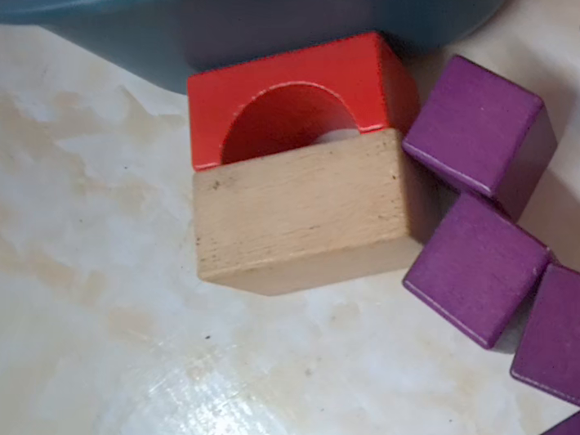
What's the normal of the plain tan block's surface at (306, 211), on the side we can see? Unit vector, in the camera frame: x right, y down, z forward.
[-0.52, -0.27, -0.81]
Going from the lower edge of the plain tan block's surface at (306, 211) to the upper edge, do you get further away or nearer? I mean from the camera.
Further away.
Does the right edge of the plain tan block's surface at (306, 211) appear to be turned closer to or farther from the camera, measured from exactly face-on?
Closer.
